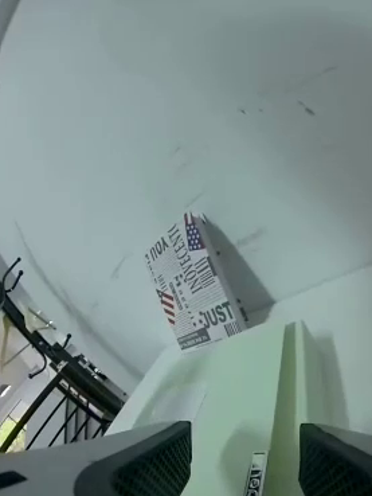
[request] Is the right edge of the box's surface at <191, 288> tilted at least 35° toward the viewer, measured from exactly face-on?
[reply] Yes.
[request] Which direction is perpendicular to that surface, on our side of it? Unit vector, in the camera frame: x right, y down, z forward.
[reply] x=-0.73, y=-0.01, z=-0.69
